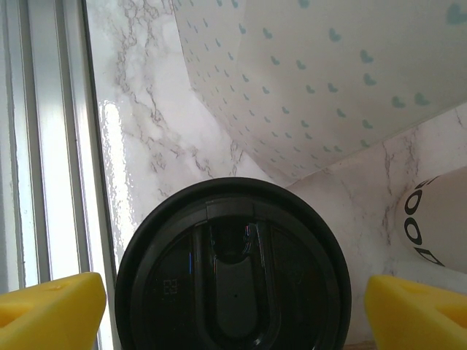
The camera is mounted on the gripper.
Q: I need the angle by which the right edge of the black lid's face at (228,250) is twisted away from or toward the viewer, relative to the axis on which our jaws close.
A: 0°
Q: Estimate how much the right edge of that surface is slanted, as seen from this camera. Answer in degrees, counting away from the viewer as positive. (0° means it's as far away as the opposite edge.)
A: -1
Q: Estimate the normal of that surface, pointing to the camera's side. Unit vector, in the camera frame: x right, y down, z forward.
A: (0.00, -0.09, -1.00)
